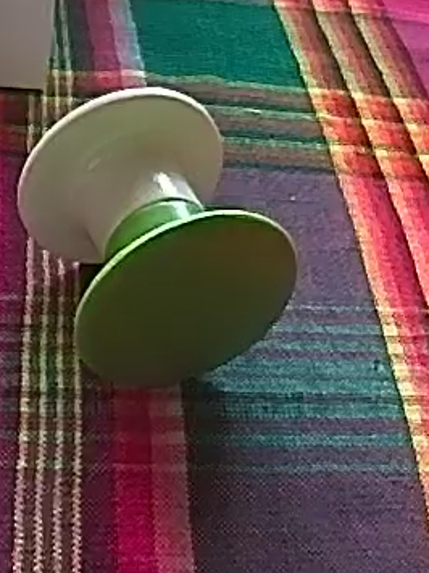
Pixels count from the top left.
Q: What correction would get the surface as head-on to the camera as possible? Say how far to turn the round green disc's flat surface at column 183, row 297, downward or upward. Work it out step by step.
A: Normal (right, down, forward): x=0.35, y=0.65, z=-0.68
Result: turn it upward by 44°
